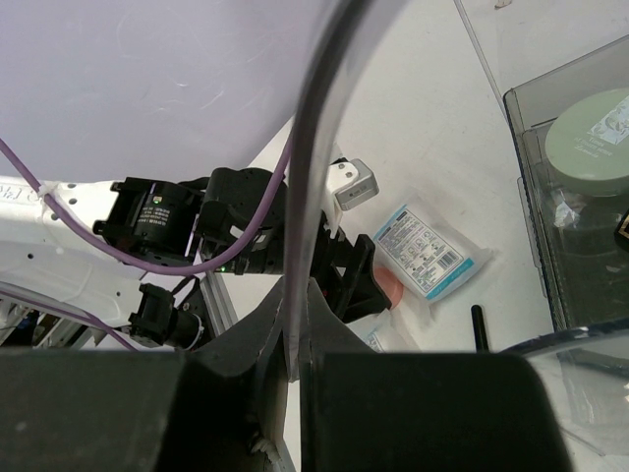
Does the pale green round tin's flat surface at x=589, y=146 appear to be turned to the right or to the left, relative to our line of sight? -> left
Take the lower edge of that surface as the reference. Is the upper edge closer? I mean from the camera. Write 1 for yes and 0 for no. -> 0
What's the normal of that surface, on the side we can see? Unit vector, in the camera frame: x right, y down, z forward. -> [-0.59, -0.46, -0.67]
